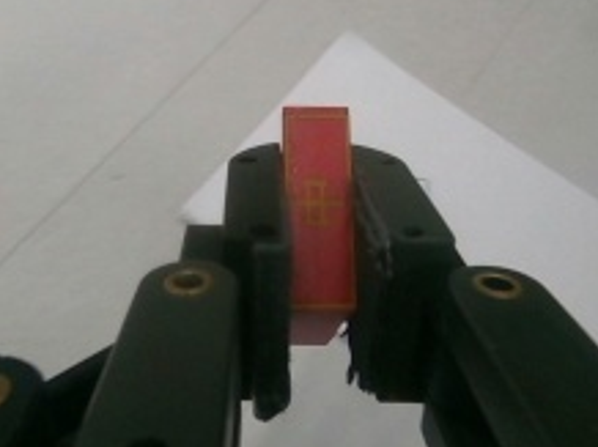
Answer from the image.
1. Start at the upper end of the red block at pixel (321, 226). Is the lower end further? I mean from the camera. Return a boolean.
False
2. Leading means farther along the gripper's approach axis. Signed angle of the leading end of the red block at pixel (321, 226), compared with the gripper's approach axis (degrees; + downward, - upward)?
-59
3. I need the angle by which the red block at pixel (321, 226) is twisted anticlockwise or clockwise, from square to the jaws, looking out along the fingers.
Anticlockwise by 3 deg.
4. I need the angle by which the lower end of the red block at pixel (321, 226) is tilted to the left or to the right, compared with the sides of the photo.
Right by 4 deg.
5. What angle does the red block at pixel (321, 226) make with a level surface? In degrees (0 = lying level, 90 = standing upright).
9 deg.
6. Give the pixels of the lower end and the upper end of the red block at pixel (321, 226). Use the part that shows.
(329, 343) and (312, 106)
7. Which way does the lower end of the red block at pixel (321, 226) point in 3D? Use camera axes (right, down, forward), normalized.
(0.06, 0.96, -0.28)
